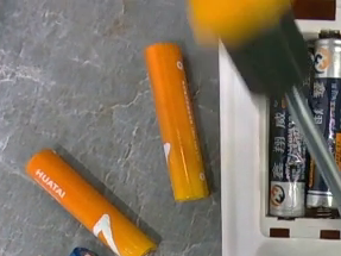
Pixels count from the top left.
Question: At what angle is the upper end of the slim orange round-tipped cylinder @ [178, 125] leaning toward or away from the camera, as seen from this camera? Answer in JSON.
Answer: {"direction": "away", "degrees": 8}

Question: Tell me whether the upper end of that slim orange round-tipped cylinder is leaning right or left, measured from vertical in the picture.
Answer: left

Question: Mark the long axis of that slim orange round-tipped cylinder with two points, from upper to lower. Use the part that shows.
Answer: [161, 43] and [193, 199]

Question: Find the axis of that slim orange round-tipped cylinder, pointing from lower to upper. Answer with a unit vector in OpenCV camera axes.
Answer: x=-0.17, y=-0.98, z=0.13

